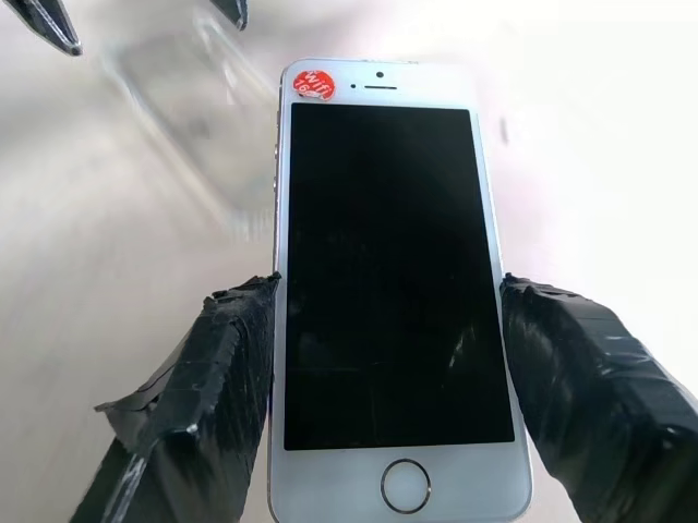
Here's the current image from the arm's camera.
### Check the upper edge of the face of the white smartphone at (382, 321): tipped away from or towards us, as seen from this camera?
Away

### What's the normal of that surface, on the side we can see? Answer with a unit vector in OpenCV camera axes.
x=0.07, y=-0.36, z=-0.93

